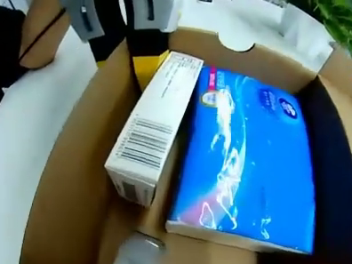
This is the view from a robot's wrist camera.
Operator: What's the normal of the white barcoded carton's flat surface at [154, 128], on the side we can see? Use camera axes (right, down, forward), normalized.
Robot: x=0.08, y=-0.60, z=-0.80
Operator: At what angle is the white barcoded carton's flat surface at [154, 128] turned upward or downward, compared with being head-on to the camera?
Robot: Upward by 38°
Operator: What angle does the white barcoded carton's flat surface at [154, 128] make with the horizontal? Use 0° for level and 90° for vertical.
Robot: 1°
